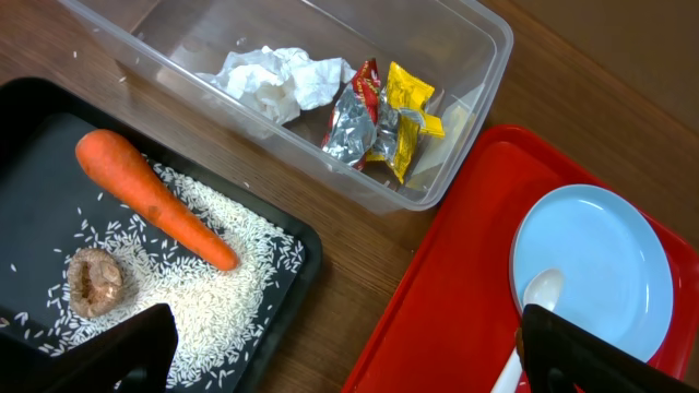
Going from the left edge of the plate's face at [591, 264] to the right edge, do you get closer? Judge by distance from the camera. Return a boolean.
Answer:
false
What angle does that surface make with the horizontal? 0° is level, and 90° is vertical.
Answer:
1°
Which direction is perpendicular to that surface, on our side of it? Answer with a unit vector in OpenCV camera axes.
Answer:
[0.19, -0.20, -0.96]
